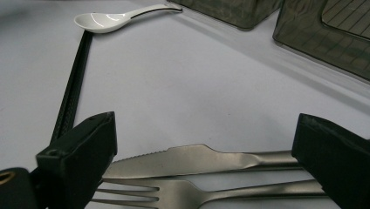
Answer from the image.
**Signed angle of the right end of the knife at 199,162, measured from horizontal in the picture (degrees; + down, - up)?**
-2

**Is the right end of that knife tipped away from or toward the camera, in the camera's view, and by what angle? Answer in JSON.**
{"direction": "toward", "degrees": 5}

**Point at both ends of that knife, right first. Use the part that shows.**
299,158 and 104,166

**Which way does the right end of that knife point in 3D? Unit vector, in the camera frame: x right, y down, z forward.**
[0.99, -0.08, -0.12]

